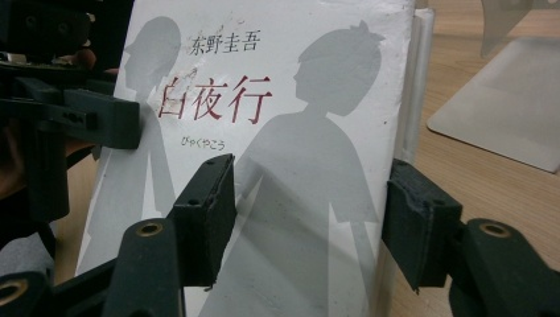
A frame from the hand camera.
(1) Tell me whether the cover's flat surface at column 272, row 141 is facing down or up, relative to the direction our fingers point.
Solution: up
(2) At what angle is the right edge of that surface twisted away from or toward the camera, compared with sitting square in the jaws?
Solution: toward by 29 degrees
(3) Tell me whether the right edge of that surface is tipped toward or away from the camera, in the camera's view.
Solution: toward
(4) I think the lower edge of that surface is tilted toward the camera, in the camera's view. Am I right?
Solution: yes
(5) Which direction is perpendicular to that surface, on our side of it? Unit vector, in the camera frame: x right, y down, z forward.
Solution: x=-0.48, y=-0.16, z=-0.86
